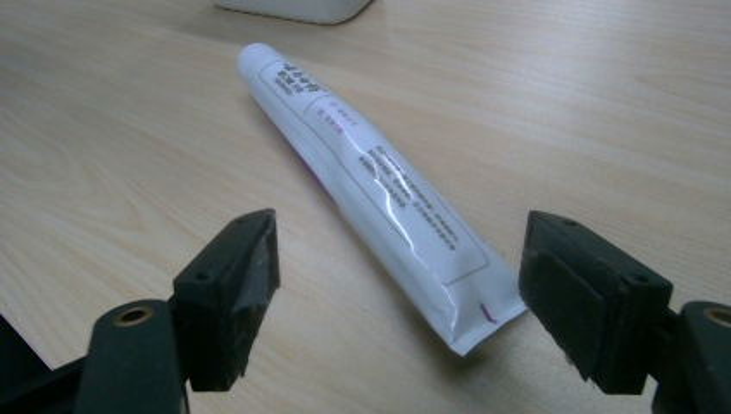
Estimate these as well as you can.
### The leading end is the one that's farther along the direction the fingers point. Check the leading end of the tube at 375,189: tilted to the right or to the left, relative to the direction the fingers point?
Left

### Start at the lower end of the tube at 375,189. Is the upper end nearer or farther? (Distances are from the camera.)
Farther

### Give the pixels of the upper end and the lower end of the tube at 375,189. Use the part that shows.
249,44 and 499,333

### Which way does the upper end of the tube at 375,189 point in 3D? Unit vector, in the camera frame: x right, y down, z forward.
(-0.55, -0.67, 0.50)

